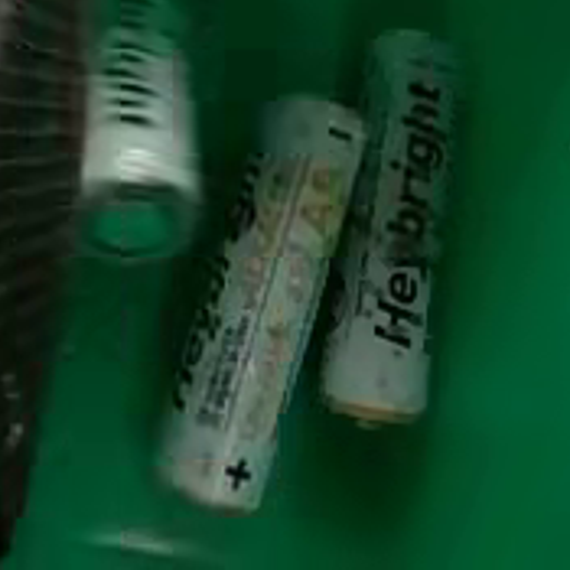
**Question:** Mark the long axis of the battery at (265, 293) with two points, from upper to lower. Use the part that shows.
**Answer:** (328, 103) and (196, 502)

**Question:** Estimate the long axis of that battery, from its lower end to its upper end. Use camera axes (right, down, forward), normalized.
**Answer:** x=0.33, y=-0.94, z=-0.01

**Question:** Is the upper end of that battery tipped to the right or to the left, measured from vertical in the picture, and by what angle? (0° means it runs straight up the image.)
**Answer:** 18 degrees right

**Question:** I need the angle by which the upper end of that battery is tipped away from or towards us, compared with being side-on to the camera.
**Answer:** 1 degree towards

